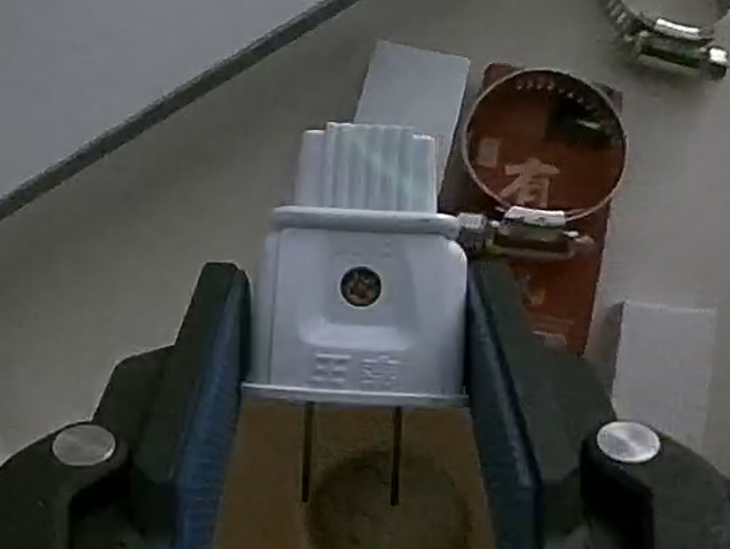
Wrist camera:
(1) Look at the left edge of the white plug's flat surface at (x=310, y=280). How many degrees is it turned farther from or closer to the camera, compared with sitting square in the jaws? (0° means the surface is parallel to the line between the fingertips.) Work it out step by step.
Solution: Normal (right, down, forward): x=0.02, y=-0.21, z=-0.98
Line between the fingertips: x=1.00, y=0.00, z=0.03
Result: 0°.
